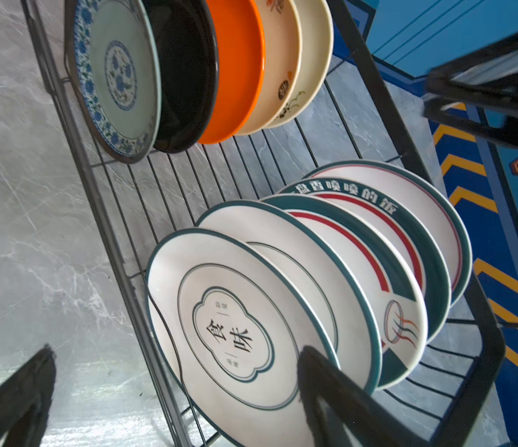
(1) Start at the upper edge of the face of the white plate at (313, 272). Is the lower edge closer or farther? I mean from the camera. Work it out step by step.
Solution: Normal (right, down, forward): [-0.38, 0.24, -0.89]
Result: Farther.
